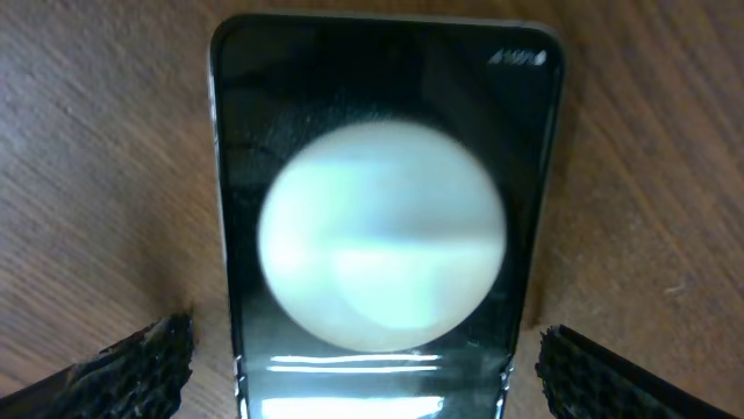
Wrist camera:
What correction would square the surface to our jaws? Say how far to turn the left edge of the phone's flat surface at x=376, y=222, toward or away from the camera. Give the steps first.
Normal (right, down, forward): [0.06, 0.26, -0.96]
Line between the fingertips: [1.00, 0.01, 0.00]
Result: turn it away from the camera by 3°
